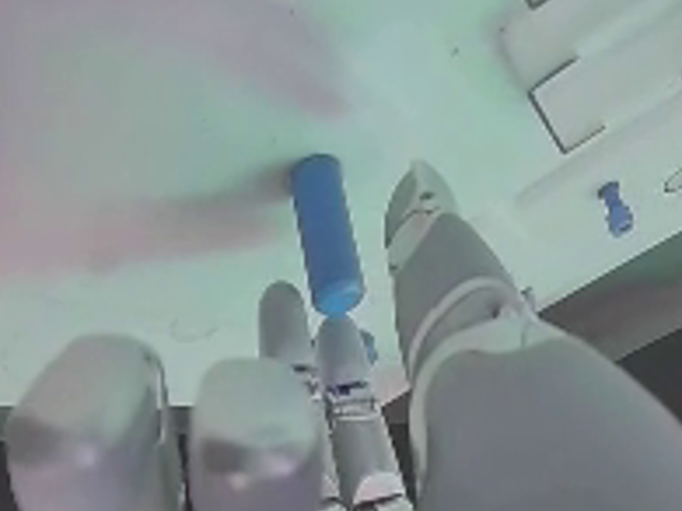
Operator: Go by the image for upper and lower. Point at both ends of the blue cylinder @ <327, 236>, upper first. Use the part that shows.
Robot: <311, 156> and <344, 314>
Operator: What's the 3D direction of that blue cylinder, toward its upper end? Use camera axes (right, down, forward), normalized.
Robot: x=-0.23, y=-0.82, z=0.52
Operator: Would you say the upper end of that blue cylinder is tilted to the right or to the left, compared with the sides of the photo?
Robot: To the left
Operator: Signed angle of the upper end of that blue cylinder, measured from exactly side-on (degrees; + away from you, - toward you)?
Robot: 34
